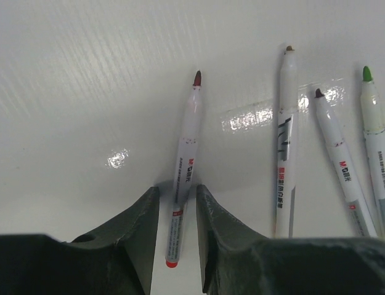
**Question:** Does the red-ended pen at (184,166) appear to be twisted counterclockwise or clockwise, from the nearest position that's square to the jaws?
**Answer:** clockwise

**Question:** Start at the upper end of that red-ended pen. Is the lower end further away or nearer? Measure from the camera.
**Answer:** further away

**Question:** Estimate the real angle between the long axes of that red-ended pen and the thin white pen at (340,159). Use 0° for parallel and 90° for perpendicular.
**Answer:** 38°

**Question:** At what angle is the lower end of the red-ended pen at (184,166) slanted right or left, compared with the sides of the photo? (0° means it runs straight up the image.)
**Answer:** left by 8°

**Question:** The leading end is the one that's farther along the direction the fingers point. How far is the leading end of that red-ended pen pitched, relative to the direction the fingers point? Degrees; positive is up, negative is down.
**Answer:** 65

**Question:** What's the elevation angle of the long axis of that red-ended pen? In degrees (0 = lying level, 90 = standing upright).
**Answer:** 4°

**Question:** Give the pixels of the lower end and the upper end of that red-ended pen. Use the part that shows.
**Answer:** (170,267) and (198,70)

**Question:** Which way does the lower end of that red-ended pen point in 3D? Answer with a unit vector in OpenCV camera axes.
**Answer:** x=-0.14, y=0.92, z=0.38

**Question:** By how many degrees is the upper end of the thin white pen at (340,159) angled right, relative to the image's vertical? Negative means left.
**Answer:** -19

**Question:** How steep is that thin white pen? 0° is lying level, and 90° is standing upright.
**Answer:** 2°

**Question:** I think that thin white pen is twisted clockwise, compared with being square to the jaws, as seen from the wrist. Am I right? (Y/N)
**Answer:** N

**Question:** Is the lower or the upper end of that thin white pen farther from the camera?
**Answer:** lower

